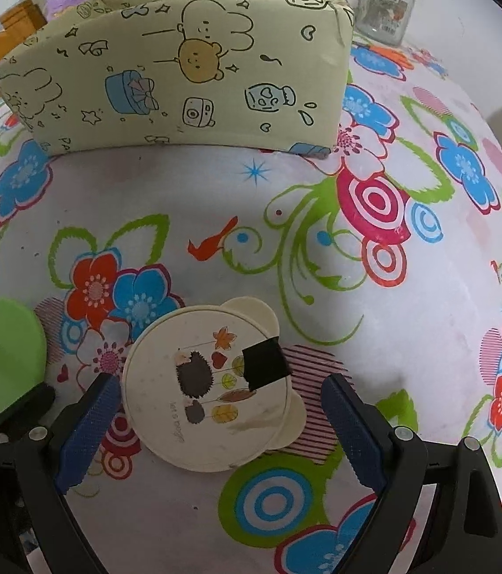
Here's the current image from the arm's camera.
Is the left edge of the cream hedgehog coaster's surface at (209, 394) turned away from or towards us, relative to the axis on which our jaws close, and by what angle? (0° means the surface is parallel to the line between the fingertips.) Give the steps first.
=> Normal (right, down, forward): x=0.04, y=-0.30, z=-0.95
Line between the fingertips: x=0.99, y=0.01, z=0.12
Result: Away by 4 deg.
